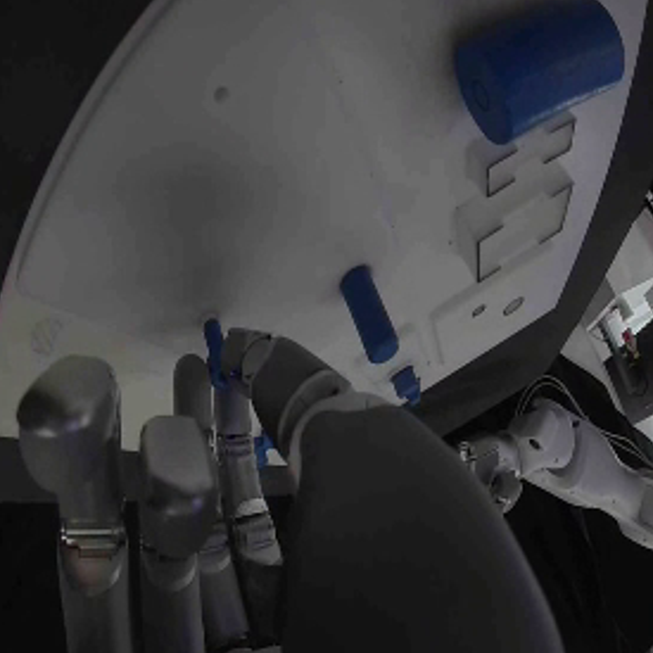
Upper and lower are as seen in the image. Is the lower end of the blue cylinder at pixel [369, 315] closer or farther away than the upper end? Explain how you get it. Ends: lower [387, 359]; upper [350, 271]
Axis, upper to lower (right, down, forward): (0.37, 0.81, -0.45)
Result: Closer
